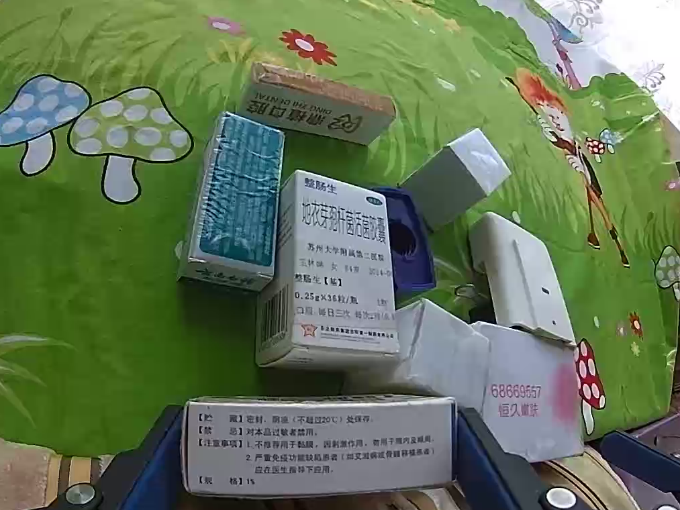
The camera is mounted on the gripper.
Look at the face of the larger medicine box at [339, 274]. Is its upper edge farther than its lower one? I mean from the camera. yes
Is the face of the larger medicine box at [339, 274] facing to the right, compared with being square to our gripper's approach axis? yes
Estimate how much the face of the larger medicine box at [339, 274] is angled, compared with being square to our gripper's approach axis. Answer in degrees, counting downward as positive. -34
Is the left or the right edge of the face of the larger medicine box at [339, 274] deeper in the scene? the right edge
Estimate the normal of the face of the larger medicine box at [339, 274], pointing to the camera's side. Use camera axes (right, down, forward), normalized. (0.48, -0.38, -0.79)
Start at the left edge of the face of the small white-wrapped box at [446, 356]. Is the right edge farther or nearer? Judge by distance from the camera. farther
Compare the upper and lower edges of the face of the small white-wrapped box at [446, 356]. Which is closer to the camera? the lower edge
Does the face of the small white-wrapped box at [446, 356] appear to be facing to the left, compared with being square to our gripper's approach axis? no
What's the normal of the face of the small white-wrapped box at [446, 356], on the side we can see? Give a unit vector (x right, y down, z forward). (0.47, -0.36, -0.81)
